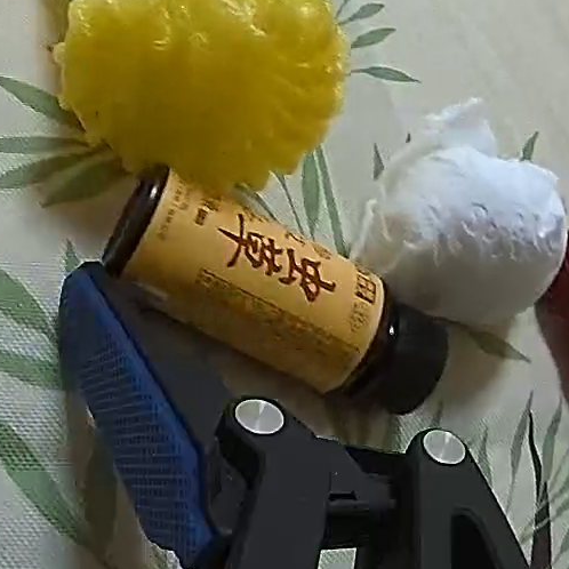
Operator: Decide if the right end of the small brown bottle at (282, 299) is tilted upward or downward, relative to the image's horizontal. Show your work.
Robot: Ends: right (435, 386); left (123, 212)
Result: Down
